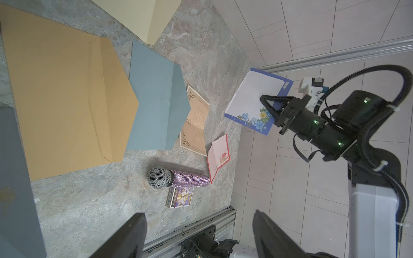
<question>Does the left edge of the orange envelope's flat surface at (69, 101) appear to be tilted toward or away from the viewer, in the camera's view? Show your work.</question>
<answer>Normal (right, down, forward): (0.79, 0.08, -0.61)
Result: toward the viewer</answer>
